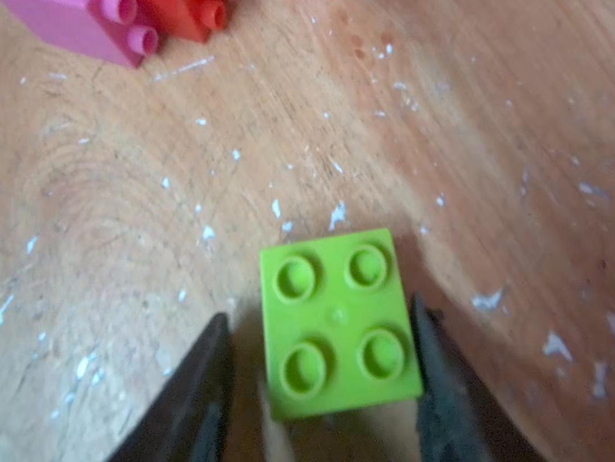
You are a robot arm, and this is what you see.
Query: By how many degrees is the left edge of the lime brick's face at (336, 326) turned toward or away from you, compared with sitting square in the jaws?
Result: Away by 2 degrees
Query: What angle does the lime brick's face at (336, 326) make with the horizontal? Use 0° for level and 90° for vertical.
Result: 2 degrees
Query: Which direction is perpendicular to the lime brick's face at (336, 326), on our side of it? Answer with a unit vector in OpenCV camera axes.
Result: x=-0.07, y=-0.21, z=-0.98
